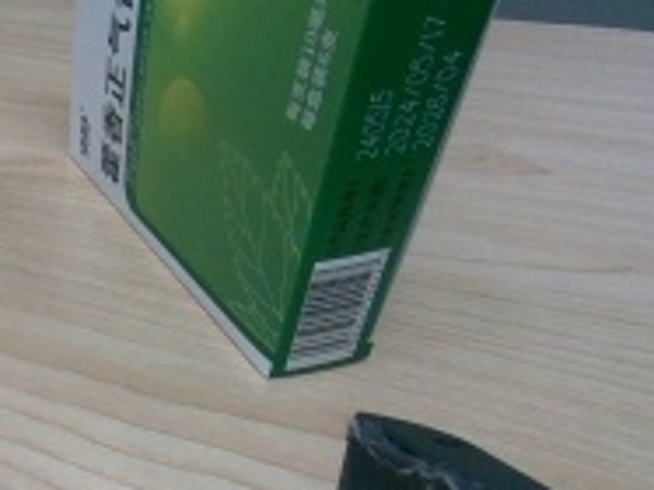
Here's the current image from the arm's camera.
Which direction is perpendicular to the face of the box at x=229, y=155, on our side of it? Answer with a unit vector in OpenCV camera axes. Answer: (-0.79, 0.13, -0.59)
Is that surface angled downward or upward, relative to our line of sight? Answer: down
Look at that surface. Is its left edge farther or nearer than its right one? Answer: farther
